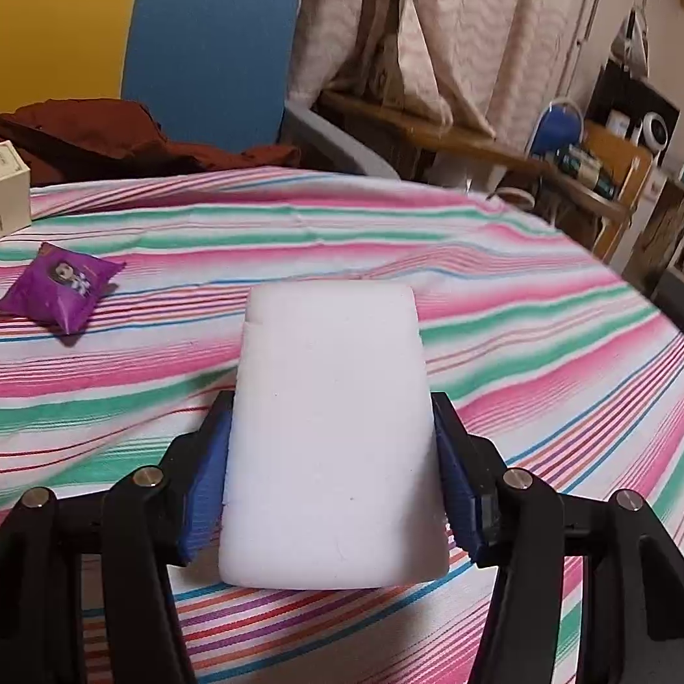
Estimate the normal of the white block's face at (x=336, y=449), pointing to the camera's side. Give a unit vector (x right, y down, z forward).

x=0.01, y=-0.52, z=-0.85

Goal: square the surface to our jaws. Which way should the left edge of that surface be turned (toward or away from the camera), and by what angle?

turn it 1 deg toward the camera

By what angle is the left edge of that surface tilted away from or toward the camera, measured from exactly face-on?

0 deg

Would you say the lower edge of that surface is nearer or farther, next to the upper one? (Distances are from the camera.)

nearer

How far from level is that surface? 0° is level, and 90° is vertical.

22 deg

